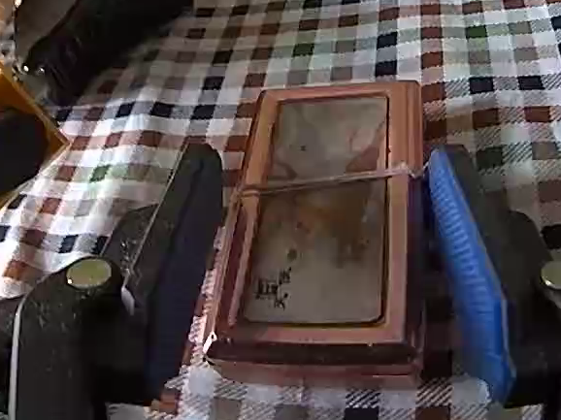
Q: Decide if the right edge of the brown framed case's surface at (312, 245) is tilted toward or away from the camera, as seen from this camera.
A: Toward.
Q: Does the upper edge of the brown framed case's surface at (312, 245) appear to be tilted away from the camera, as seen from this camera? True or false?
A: True.
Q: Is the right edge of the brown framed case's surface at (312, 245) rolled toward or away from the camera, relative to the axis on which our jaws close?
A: Toward.
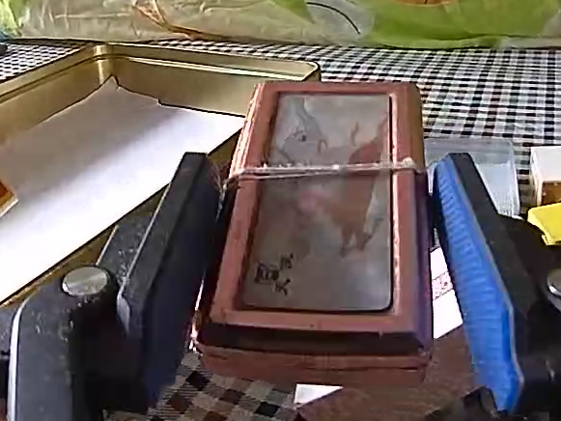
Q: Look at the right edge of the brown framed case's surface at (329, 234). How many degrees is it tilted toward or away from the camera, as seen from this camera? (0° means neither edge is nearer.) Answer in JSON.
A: {"direction": "toward", "degrees": 3}
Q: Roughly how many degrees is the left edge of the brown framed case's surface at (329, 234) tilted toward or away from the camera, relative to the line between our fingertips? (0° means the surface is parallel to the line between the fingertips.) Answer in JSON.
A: {"direction": "away", "degrees": 3}
